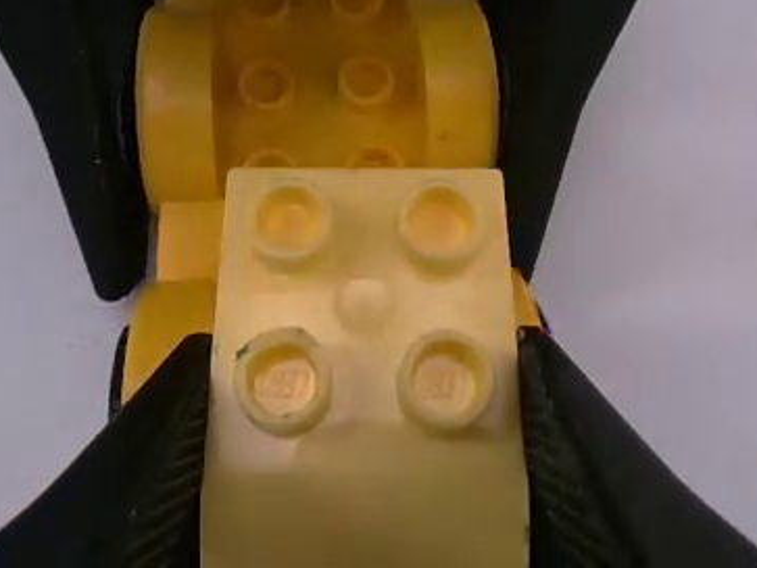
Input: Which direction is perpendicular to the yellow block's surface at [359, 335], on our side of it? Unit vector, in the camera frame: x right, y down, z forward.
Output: (0.03, -0.22, -0.97)
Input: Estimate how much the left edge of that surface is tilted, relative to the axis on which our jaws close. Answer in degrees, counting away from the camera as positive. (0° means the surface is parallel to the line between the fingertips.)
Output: -1
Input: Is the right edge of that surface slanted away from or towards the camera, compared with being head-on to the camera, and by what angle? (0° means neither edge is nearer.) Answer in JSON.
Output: {"direction": "none", "degrees": 0}
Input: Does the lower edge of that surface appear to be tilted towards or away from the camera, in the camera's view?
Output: towards
